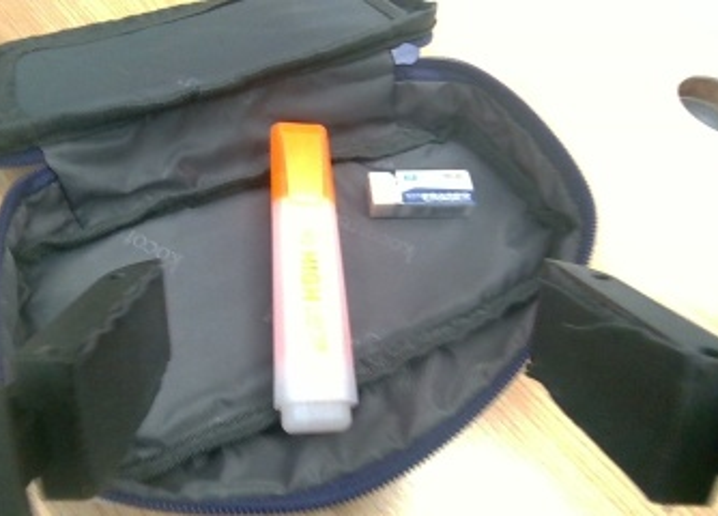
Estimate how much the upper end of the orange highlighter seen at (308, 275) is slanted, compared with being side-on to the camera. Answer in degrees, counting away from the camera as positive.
30

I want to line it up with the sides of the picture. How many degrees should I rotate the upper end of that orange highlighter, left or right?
Turn it right by 4 degrees

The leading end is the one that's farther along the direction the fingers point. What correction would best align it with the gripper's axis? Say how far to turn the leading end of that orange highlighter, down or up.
Turn it down by 43 degrees

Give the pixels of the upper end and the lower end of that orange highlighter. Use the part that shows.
(297, 122) and (318, 432)

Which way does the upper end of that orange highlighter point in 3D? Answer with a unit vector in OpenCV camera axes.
[-0.11, -0.87, 0.48]

